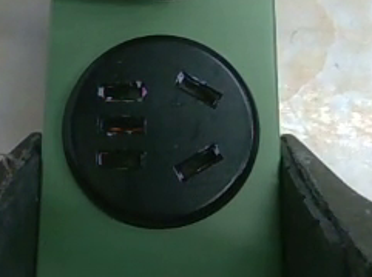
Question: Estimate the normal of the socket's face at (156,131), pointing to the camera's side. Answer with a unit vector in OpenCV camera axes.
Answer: x=0.03, y=-0.19, z=-0.98

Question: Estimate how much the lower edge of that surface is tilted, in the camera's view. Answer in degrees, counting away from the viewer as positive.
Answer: -11

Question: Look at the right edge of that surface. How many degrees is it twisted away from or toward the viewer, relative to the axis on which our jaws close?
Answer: 0°.

